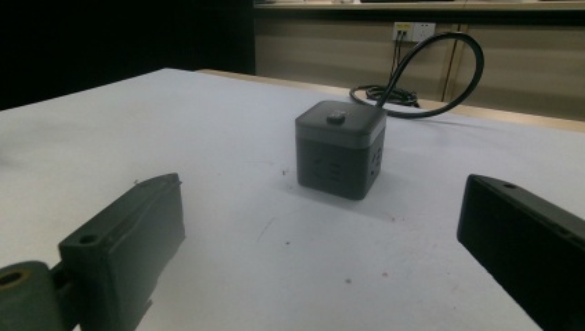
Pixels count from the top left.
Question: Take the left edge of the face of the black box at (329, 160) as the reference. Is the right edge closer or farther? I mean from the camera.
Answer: Closer

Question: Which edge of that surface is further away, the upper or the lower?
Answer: The lower edge

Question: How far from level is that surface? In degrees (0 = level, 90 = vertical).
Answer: 90°

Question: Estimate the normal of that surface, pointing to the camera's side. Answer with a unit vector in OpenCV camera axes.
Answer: [-0.47, 0.46, -0.75]

